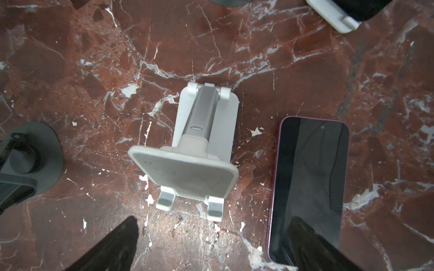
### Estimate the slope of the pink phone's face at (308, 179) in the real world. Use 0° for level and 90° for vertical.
2°

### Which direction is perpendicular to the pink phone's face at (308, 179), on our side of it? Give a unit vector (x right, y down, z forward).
x=-0.02, y=-0.02, z=-1.00

